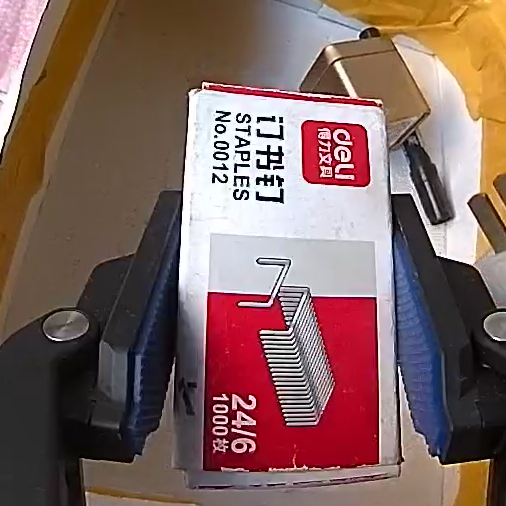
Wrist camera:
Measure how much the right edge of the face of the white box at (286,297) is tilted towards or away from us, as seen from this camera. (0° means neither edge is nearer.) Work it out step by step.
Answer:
Normal (right, down, forward): (0.16, -0.20, -0.97)
Result: Away by 12 deg.
